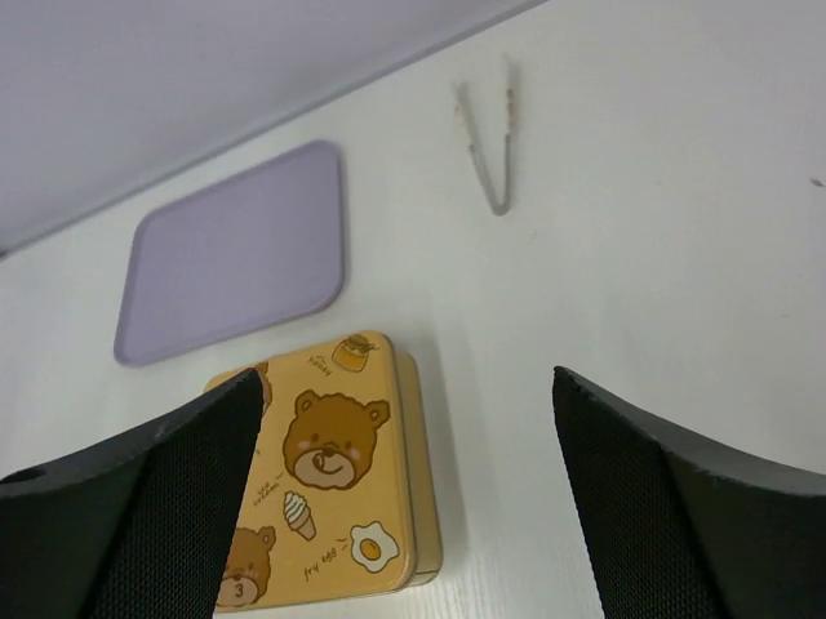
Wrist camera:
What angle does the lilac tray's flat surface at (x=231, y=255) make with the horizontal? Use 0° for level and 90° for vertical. 0°
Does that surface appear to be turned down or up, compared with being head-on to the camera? up
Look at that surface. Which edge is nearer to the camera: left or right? right
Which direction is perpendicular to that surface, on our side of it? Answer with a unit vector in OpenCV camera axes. [-0.39, -0.38, -0.84]
